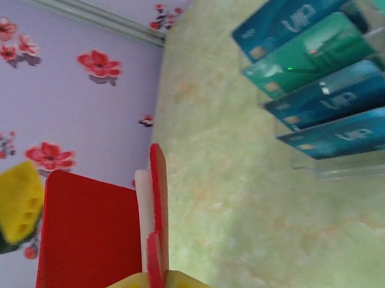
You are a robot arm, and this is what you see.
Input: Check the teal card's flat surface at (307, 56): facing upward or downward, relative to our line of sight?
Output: down
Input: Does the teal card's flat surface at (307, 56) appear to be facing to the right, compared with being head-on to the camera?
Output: no
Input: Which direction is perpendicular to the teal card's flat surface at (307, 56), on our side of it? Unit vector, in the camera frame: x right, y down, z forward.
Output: [-0.39, 0.81, -0.43]
